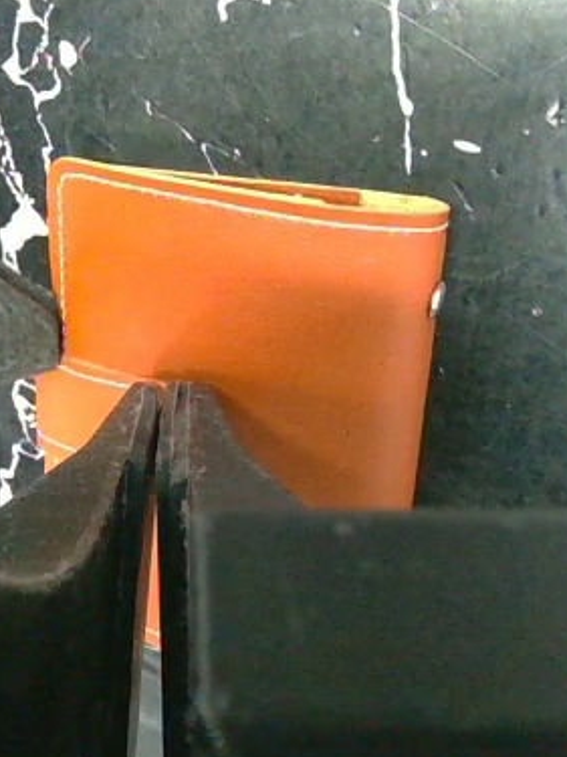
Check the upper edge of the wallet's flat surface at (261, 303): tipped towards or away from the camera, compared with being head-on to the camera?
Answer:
towards
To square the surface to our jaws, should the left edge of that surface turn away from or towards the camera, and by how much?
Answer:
turn it towards the camera by 26°
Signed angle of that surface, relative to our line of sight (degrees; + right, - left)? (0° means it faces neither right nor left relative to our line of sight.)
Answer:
-22
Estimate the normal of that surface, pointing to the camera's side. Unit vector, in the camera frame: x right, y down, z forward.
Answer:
(-0.33, 0.38, -0.86)
